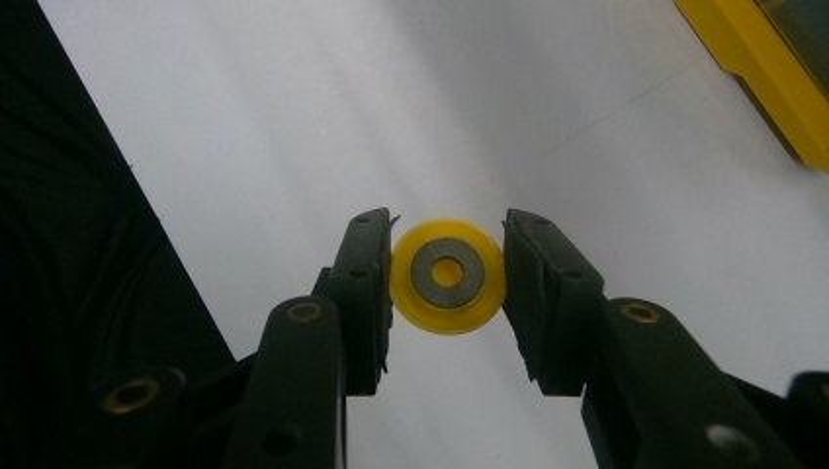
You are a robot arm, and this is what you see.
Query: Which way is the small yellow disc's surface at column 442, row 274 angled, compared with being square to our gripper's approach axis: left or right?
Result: Left.
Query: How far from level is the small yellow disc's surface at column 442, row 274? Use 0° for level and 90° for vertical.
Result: 4°.
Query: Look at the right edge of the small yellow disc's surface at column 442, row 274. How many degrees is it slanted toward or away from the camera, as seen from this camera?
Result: Toward the camera by 3°.
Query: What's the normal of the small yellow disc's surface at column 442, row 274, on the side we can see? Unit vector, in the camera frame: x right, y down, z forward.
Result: x=-0.12, y=-0.05, z=-0.99
